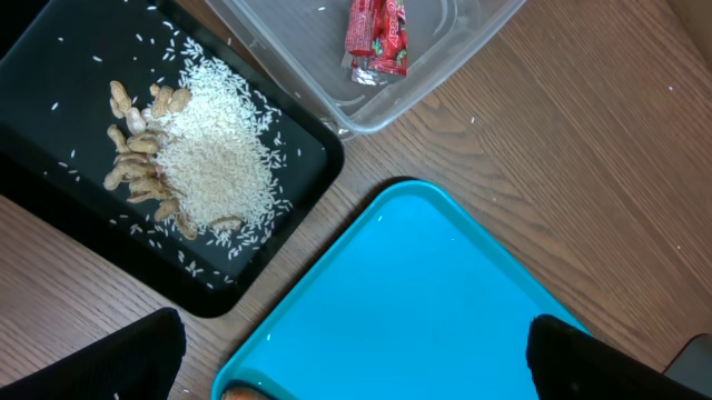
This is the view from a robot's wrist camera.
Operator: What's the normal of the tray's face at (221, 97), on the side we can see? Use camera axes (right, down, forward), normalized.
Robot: (0.17, 0.11, -0.98)
